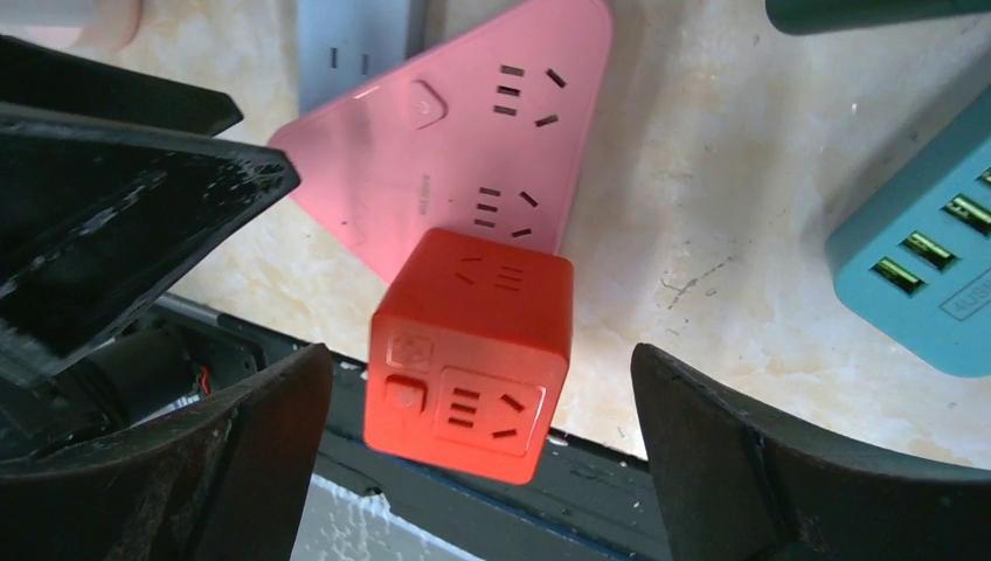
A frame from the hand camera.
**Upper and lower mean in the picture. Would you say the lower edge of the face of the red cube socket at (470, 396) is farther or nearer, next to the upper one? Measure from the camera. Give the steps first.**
Normal (right, down, forward): x=-0.12, y=0.38, z=-0.92
Result: Farther

